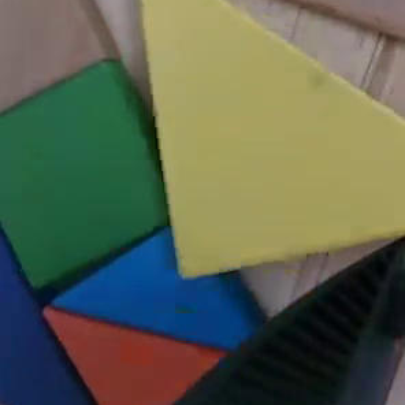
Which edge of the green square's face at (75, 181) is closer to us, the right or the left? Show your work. Normal (right, down, forward): (-0.39, 0.13, -0.91)
Result: the right edge
